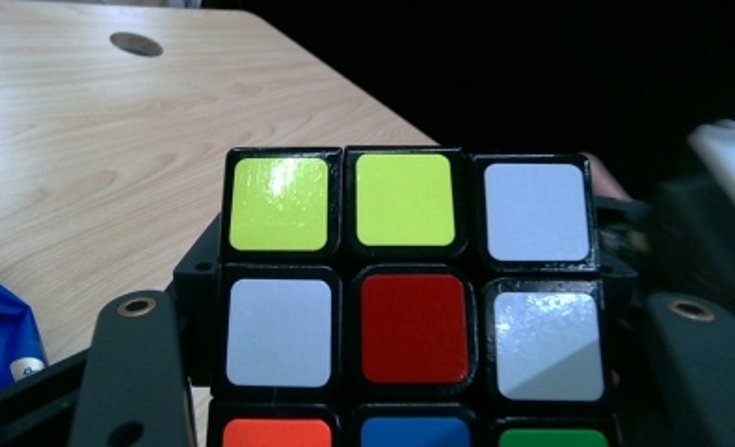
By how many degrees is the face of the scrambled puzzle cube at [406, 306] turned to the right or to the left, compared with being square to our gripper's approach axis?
left by 4°
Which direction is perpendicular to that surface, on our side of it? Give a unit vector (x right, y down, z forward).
[0.00, -0.15, -0.99]
